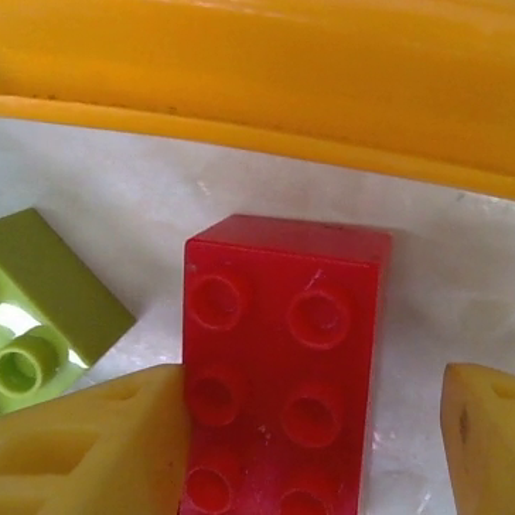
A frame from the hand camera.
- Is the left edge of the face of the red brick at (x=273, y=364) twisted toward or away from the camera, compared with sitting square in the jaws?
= away from the camera
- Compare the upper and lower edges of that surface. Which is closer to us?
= the upper edge
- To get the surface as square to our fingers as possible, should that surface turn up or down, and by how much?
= turn it down by 20 degrees
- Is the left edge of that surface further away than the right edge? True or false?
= true
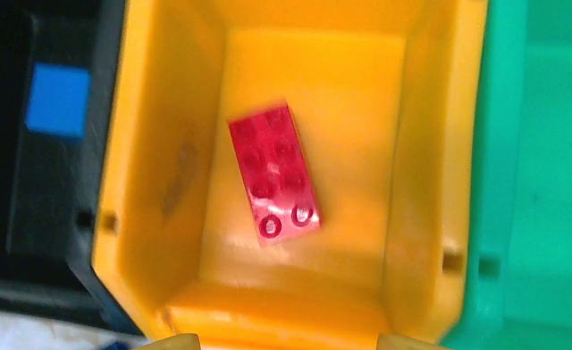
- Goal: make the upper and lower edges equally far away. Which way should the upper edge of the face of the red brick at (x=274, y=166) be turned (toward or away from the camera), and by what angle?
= turn it toward the camera by 10 degrees
